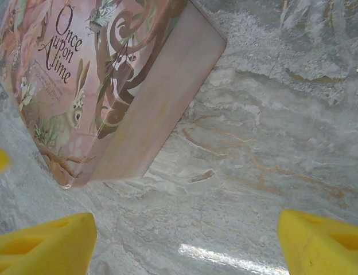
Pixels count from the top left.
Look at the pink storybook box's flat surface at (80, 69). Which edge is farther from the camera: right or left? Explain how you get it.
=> Normal (right, down, forward): x=-0.54, y=-0.05, z=-0.84
Result: The left edge.
